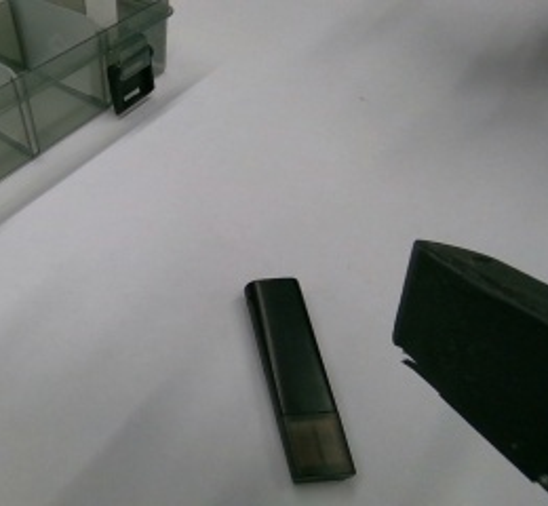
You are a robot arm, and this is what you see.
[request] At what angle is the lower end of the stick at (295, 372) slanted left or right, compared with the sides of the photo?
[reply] 16 degrees right
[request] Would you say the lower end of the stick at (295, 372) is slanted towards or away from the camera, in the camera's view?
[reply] Towards
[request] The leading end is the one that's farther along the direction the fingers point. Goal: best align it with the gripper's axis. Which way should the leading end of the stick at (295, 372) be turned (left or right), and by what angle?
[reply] Turn it 5 degrees right
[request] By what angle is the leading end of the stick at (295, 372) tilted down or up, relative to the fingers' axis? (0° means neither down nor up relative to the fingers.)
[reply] 35 degrees up
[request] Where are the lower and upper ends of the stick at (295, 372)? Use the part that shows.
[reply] (326, 481) and (269, 276)
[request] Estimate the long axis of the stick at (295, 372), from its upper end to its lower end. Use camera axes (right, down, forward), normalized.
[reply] (0.23, 0.79, -0.56)
